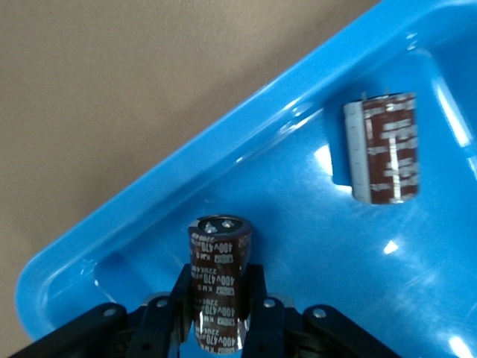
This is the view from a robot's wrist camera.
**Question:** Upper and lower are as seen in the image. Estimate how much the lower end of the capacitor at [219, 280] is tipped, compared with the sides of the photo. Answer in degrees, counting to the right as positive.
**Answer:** 0

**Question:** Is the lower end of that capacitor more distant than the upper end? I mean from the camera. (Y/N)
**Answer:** Y

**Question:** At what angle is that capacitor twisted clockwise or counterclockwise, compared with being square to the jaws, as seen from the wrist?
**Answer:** 2 degrees clockwise

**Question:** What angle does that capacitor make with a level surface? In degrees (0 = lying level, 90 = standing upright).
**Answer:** 7 degrees

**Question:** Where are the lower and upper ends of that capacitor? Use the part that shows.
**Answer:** [220, 354] and [219, 215]

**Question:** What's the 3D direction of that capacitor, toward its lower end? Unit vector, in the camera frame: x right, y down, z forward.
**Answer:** (-0.01, 0.99, 0.11)

